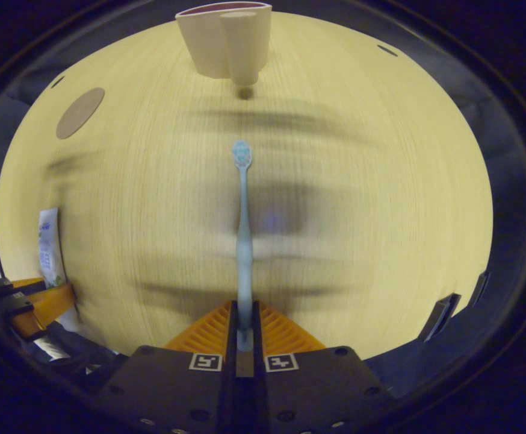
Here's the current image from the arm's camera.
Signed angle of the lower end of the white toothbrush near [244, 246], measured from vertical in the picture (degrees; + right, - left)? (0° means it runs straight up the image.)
1
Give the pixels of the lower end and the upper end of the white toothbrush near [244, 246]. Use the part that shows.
[245, 351] and [242, 140]
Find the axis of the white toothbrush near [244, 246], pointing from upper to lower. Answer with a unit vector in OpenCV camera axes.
[0.02, 1.00, -0.07]
